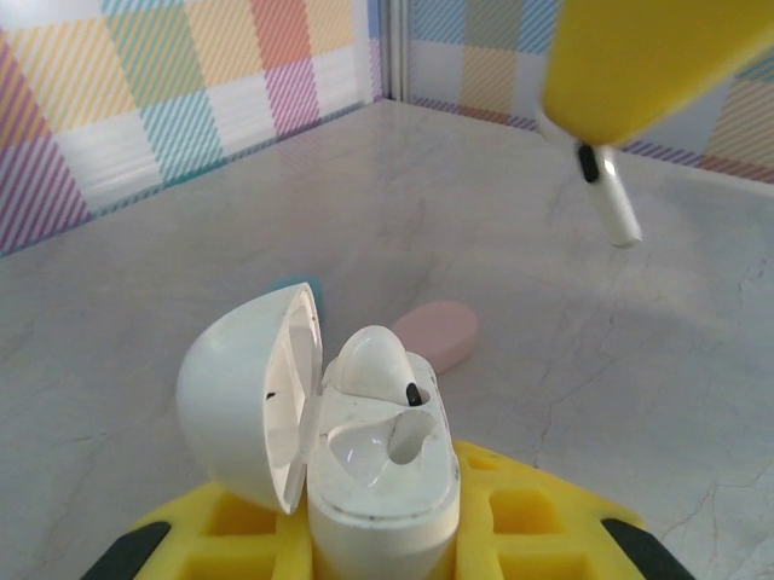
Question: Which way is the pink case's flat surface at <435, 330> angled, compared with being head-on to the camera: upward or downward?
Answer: up

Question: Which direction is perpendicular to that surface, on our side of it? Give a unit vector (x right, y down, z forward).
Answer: [-0.01, -0.77, -0.64]

